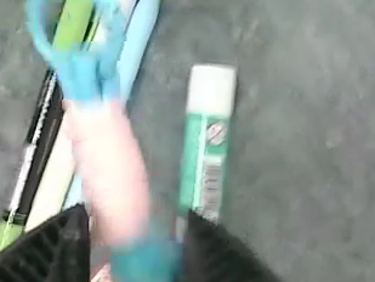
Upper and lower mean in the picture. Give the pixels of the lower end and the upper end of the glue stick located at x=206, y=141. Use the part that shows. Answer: x=199, y=218 and x=213, y=64
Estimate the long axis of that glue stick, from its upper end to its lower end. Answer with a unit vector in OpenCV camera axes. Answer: (-0.09, 0.99, -0.04)
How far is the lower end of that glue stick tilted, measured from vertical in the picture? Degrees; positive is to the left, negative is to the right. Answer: 5
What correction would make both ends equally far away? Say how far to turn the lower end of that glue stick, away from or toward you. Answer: turn it 2° away from me
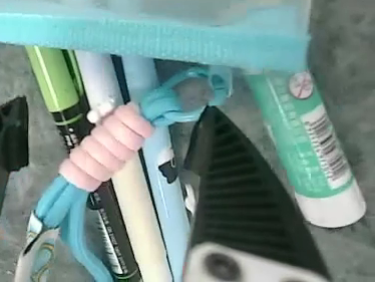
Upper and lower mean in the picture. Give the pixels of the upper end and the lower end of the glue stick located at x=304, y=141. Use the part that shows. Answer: x=274, y=64 and x=337, y=227
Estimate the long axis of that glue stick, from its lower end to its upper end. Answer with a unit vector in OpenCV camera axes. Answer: (-0.32, -0.92, -0.23)
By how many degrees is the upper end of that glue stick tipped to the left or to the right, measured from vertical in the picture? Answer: 21° to the left
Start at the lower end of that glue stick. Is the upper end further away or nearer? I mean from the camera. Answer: nearer
